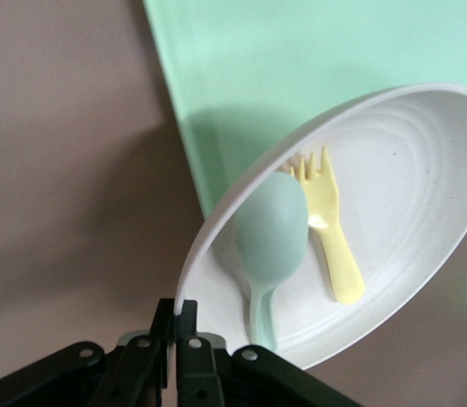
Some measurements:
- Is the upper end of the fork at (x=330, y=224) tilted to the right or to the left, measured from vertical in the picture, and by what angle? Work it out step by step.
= Ends: upper (x=307, y=151); lower (x=353, y=302)
Result: to the left by 17°
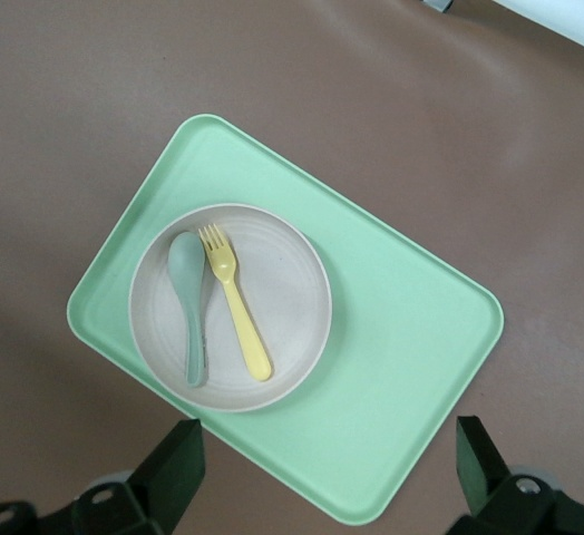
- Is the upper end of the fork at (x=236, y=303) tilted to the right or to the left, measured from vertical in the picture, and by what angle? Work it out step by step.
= Ends: upper (x=211, y=224); lower (x=262, y=381)
Result: to the left by 18°
